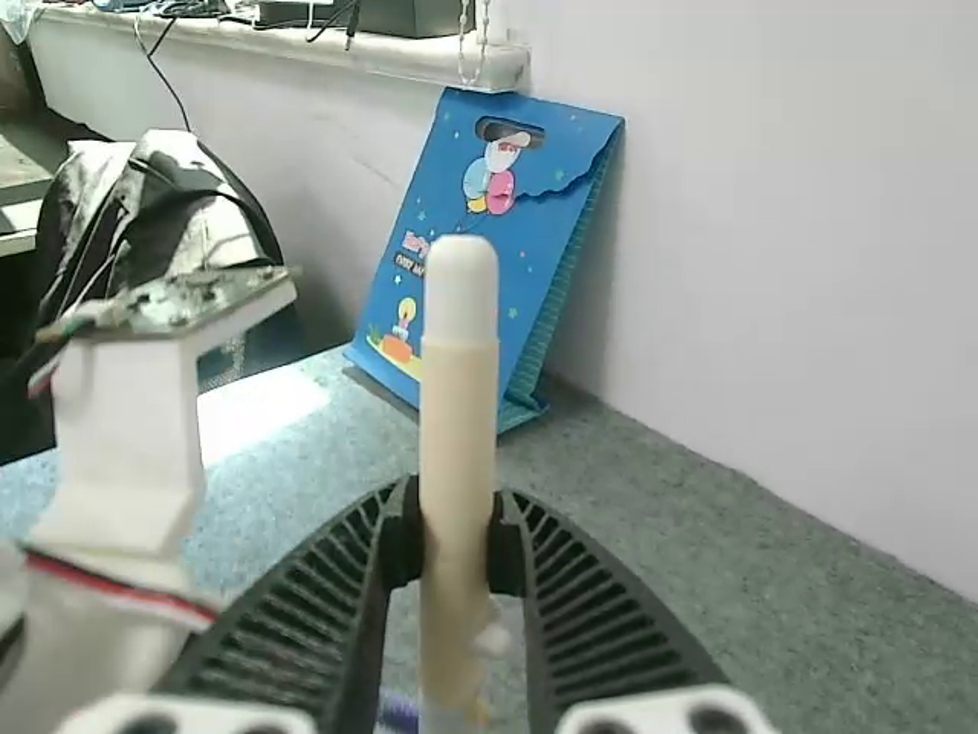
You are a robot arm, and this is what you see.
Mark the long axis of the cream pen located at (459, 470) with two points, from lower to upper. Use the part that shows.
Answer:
(452, 733) and (465, 235)
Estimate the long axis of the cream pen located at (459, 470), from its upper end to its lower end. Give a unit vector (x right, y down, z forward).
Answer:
(-0.03, 0.97, 0.22)
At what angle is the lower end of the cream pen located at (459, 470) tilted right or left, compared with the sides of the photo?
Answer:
1 deg left
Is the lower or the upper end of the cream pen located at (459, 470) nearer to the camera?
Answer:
the upper end
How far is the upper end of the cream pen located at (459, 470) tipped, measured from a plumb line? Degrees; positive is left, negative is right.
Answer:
-3
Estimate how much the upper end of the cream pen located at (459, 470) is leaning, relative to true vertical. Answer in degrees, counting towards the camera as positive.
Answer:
-20
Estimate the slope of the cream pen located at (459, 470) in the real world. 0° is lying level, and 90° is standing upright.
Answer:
70 deg
